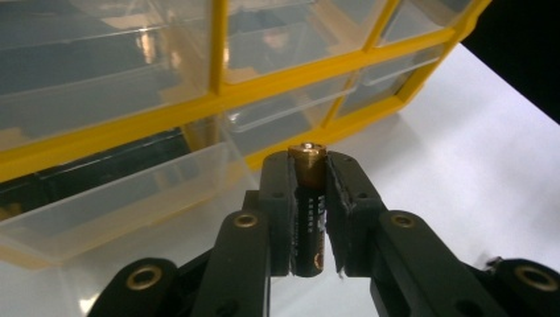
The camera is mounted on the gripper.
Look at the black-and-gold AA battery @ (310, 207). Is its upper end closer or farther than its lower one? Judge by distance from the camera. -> closer
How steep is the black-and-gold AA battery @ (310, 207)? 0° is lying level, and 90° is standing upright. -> 42 deg
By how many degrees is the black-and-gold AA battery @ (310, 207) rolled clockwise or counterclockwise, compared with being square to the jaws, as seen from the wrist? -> 0 deg
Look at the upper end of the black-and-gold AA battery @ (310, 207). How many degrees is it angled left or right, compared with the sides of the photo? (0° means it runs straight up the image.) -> 1 deg right
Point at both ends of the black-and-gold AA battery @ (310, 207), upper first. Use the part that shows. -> (312, 143) and (309, 277)
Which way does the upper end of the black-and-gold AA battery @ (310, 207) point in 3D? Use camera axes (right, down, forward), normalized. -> (-0.01, -0.98, -0.21)
